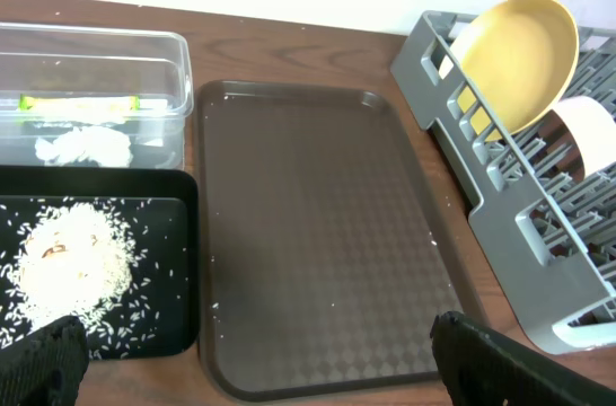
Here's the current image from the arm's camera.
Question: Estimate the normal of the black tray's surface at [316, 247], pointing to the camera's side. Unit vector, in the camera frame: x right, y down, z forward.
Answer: (0.28, -0.54, -0.79)

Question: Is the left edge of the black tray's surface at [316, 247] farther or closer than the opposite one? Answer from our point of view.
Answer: closer

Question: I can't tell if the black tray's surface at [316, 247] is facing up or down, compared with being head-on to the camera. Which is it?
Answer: up

